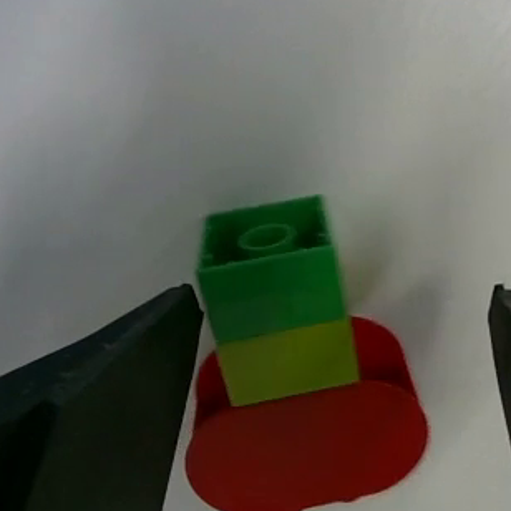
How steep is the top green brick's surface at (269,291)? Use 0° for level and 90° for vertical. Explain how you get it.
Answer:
Normal (right, down, forward): [-0.01, 0.43, -0.90]
Up: [-0.01, 0.45, -0.89]
Result: 2°
